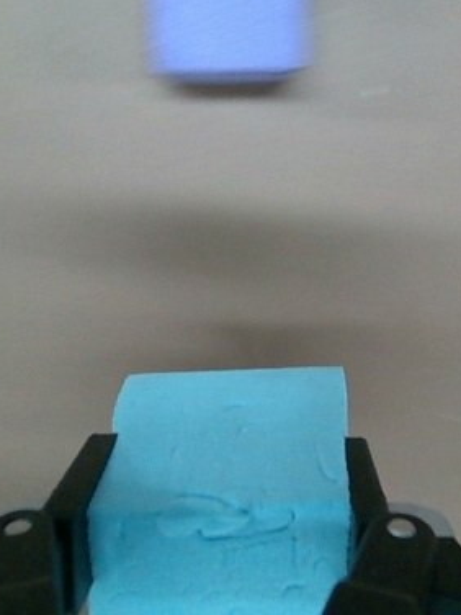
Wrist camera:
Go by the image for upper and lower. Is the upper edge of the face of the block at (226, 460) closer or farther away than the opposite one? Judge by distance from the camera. Farther away.
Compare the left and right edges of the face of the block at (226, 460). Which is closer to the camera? The right edge.
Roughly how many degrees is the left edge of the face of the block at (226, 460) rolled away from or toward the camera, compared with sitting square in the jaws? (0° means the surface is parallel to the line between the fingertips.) Away from the camera by 2 deg.
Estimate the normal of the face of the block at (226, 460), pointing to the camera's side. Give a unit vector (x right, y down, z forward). (-0.08, -0.91, -0.41)
